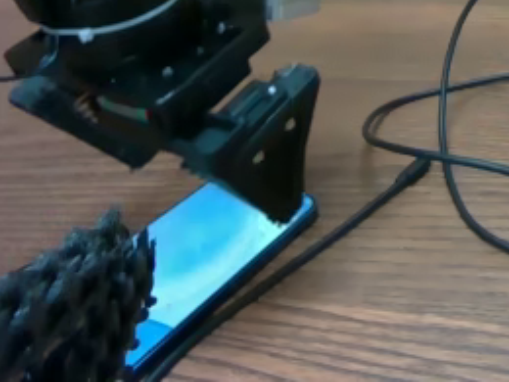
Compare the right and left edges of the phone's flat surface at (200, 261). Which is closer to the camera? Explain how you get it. Normal (right, down, forward): (-0.23, -0.76, -0.60)
Result: right
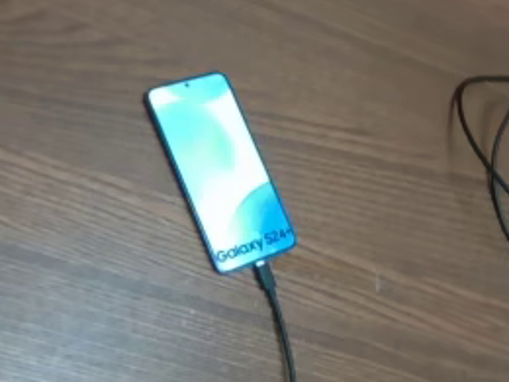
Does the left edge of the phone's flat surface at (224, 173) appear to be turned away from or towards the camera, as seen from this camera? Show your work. Normal (right, down, forward): (0.43, -0.31, -0.85)
Result: towards
